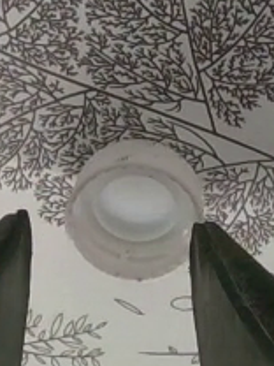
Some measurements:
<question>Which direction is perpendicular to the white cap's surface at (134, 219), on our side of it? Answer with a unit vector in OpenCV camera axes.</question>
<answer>x=-0.04, y=0.45, z=-0.89</answer>
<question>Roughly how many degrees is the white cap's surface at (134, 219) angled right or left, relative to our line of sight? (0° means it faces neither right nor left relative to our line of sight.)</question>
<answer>3 degrees left</answer>
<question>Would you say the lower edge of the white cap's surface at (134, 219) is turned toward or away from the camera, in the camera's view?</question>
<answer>Away</answer>
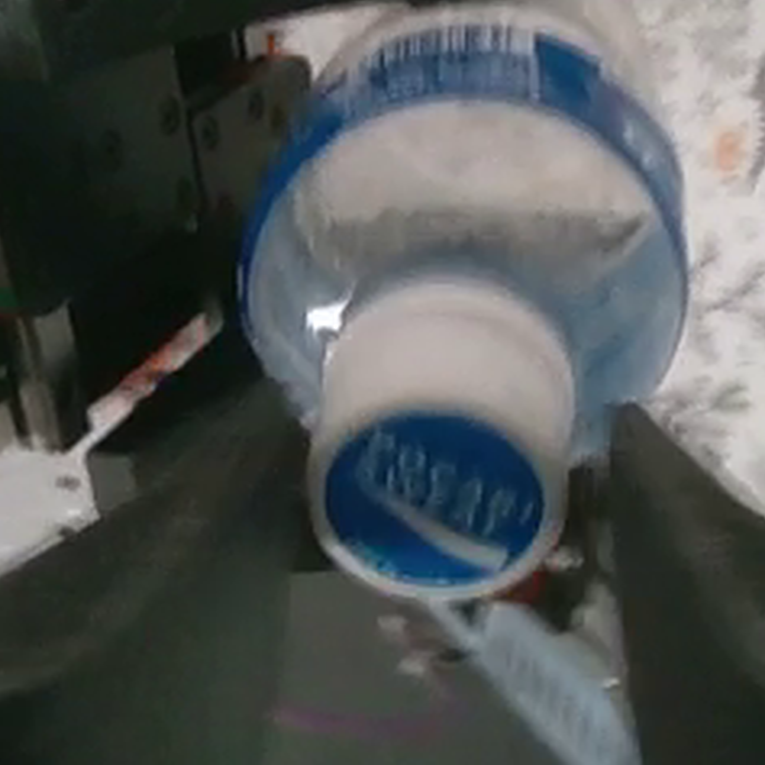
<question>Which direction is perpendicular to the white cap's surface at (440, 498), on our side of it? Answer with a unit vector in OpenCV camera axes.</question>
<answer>x=-0.23, y=0.44, z=-0.87</answer>
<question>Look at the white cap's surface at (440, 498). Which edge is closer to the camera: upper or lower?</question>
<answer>Upper</answer>
